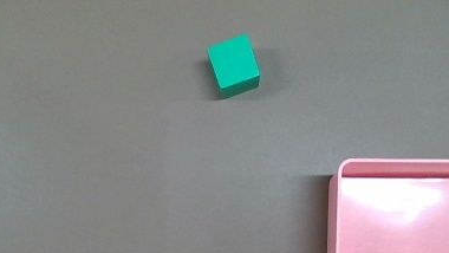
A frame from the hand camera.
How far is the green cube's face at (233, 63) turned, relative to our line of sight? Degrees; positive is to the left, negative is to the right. 5
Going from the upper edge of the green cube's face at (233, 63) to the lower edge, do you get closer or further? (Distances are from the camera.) closer
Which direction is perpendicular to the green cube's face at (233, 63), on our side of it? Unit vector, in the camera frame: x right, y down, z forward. [-0.11, -0.16, -0.98]
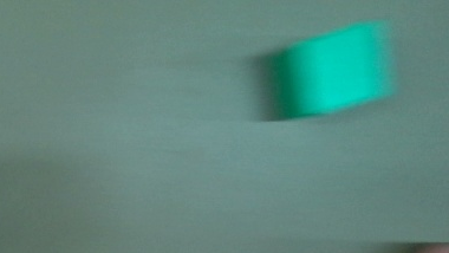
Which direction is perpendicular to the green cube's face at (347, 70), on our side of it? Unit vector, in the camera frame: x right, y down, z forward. [0.21, -0.04, -0.98]
